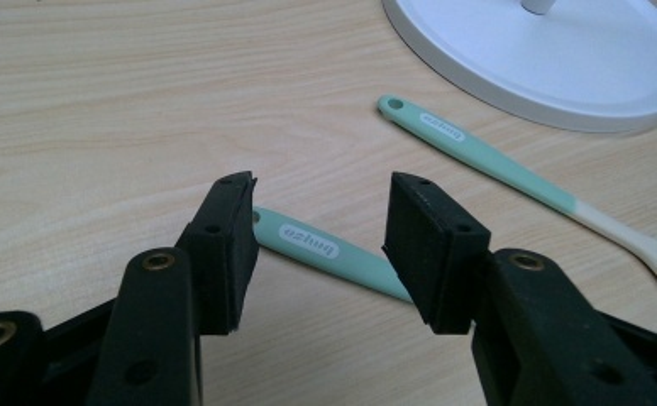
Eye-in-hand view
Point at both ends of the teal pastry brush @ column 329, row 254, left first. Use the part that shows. column 248, row 217 and column 415, row 294
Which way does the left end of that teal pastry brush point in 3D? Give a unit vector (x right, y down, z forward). [-0.91, -0.41, 0.01]
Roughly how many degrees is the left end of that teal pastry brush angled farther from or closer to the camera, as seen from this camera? 3° closer
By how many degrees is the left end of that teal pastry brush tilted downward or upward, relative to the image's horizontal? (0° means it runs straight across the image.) 25° up
